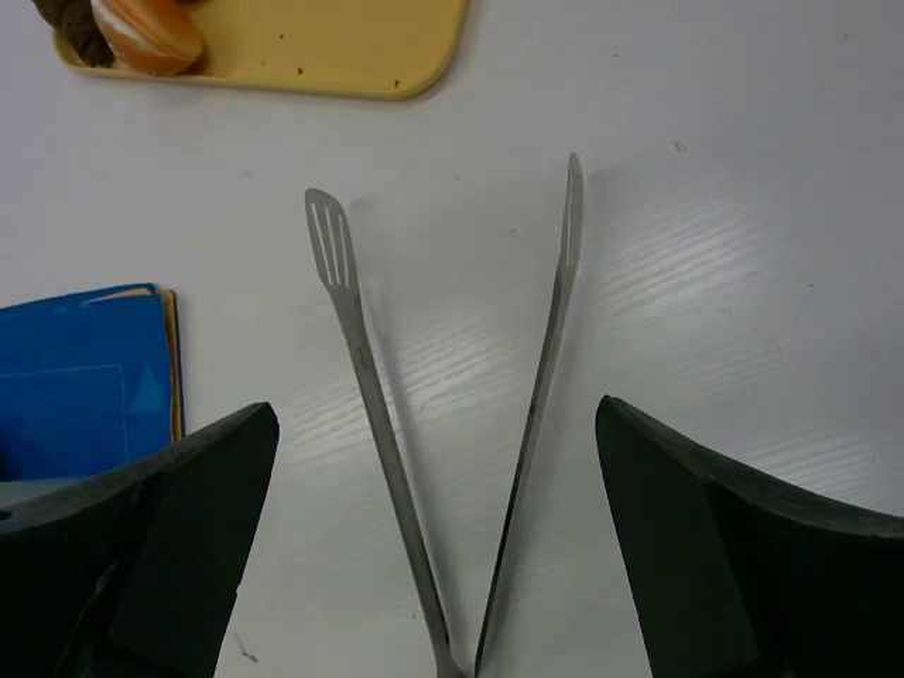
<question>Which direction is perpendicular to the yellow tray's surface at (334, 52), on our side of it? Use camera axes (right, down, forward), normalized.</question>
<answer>[-0.30, -0.07, -0.95]</answer>
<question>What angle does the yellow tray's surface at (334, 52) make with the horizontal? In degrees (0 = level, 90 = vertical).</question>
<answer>0°</answer>
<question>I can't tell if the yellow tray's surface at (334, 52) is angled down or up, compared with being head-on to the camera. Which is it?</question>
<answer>Up</answer>
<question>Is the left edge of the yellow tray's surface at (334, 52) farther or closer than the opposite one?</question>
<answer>Farther</answer>
